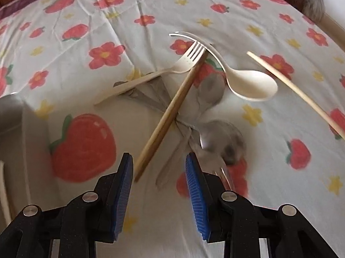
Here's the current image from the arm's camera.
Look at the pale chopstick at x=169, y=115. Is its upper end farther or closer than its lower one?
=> Farther
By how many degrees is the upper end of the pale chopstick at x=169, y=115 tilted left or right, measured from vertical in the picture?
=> 30 deg right
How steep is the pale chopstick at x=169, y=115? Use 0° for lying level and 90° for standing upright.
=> 2 deg
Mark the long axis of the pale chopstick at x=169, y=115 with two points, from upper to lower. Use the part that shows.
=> x=205, y=50 and x=132, y=180
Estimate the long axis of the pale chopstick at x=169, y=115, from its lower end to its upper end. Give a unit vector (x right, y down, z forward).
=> x=0.44, y=-0.82, z=0.37
